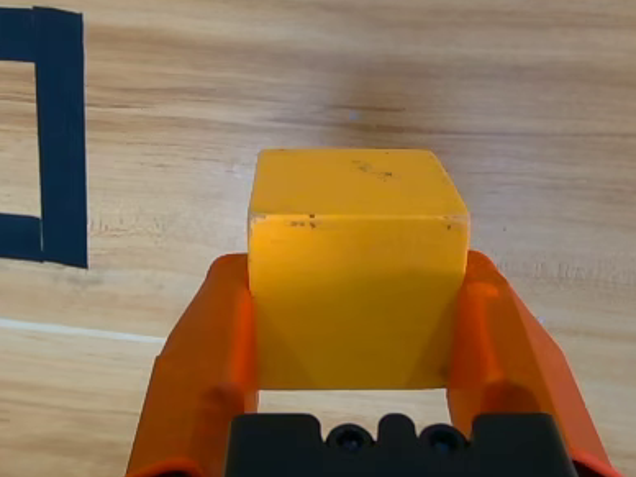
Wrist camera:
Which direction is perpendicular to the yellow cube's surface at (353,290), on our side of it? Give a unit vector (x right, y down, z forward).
[0.01, 0.40, -0.92]

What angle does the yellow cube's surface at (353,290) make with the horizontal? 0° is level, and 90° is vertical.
10°

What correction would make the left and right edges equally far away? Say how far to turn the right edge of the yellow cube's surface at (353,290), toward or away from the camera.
turn it toward the camera by 4°

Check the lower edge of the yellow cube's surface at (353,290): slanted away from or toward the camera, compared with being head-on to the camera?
away

